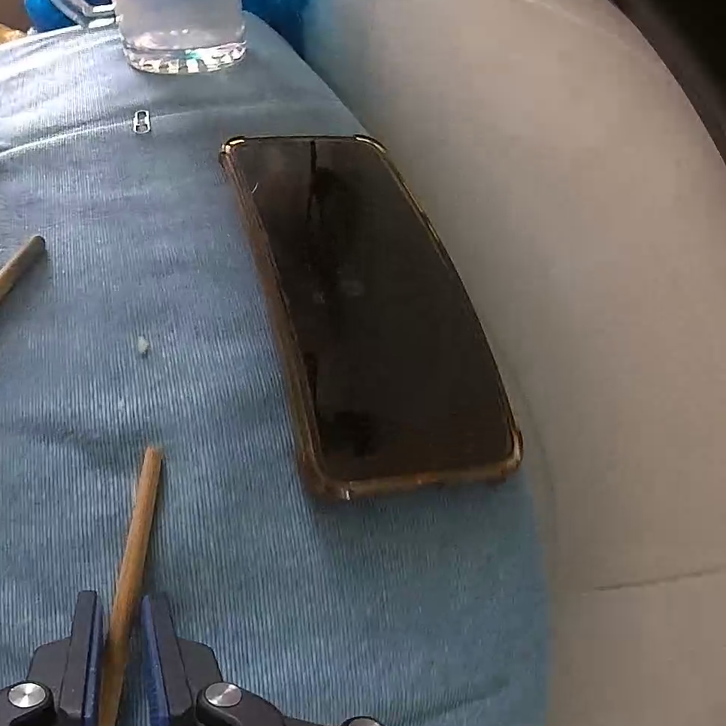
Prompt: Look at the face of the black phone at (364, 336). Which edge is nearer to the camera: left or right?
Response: left

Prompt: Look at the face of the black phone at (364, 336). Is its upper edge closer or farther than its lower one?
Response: farther

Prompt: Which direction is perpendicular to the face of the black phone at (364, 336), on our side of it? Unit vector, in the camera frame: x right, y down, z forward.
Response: (0.25, -0.46, -0.85)

